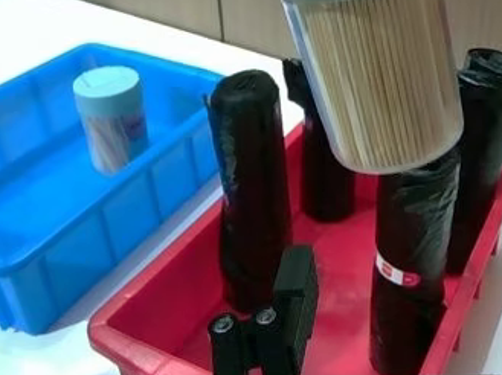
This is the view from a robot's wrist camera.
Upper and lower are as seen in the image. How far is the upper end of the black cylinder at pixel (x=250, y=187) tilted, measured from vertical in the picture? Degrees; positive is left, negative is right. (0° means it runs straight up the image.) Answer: 2
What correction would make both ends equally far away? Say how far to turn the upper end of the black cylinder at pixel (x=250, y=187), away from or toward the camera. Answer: Turn it away from the camera by 38 degrees.
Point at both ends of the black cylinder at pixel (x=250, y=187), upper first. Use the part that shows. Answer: (x=245, y=70) and (x=255, y=311)
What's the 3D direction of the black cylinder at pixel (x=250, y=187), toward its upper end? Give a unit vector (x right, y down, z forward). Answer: x=-0.05, y=-0.80, z=-0.59
